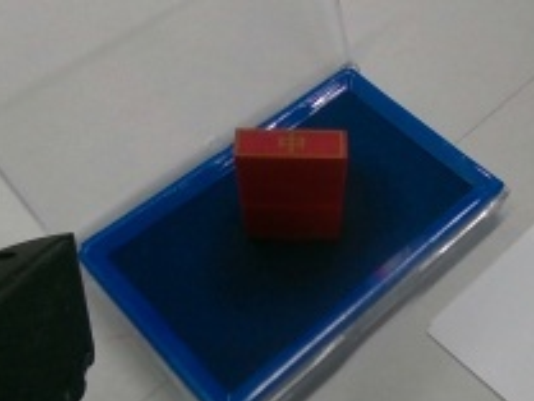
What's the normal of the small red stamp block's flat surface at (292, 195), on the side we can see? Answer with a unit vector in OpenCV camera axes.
(-0.05, 0.75, -0.66)
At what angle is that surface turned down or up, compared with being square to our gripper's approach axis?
42° down
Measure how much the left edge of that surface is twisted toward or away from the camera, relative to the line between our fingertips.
1° toward
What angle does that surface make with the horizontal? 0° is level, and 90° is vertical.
85°
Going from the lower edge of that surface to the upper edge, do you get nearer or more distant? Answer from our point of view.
Nearer
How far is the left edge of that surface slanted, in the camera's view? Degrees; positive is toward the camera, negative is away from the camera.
-2
